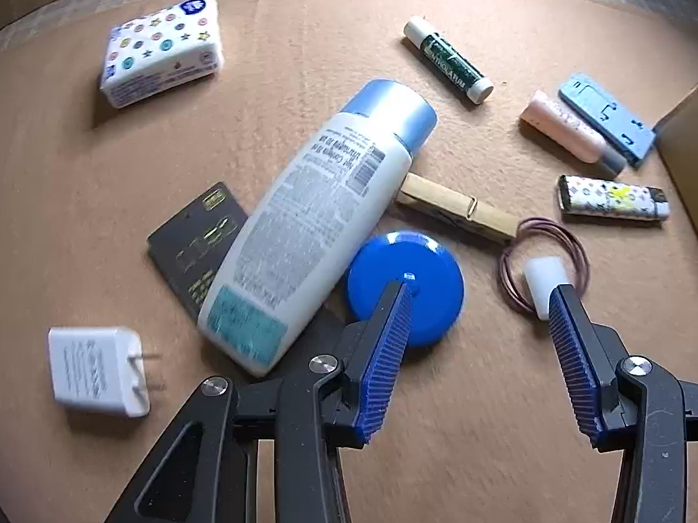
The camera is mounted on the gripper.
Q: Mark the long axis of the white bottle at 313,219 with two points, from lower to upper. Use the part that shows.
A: 228,356 and 412,89
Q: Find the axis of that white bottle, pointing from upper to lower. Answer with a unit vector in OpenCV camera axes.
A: [-0.53, 0.83, -0.18]
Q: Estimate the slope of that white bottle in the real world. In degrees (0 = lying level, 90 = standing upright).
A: 4°
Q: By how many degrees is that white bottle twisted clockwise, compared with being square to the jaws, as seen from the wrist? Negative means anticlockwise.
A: 34
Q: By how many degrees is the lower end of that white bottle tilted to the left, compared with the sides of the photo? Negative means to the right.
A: 35
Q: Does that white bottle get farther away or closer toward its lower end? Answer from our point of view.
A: Closer
